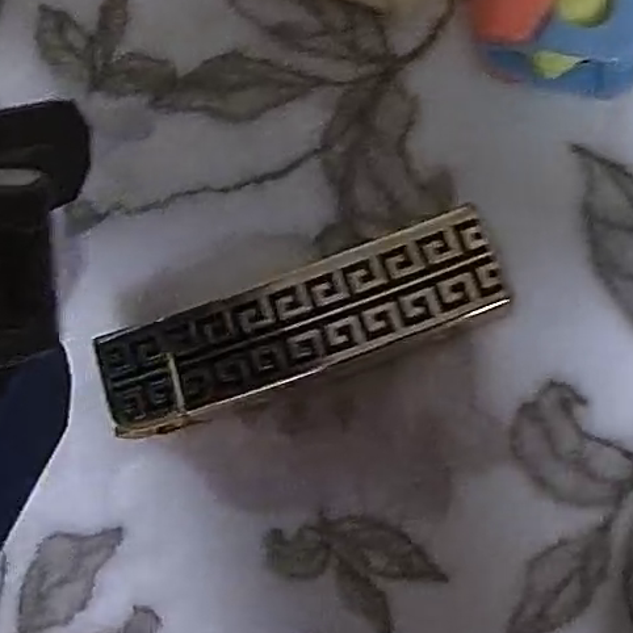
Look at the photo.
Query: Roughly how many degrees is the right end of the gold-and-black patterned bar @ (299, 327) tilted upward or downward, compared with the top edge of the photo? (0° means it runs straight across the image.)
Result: 22 degrees up
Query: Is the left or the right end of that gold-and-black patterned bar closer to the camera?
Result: right
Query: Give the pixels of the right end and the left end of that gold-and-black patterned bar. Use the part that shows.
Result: (495, 246) and (102, 400)
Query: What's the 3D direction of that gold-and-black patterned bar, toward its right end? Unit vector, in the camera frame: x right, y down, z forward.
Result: [0.92, -0.37, -0.14]
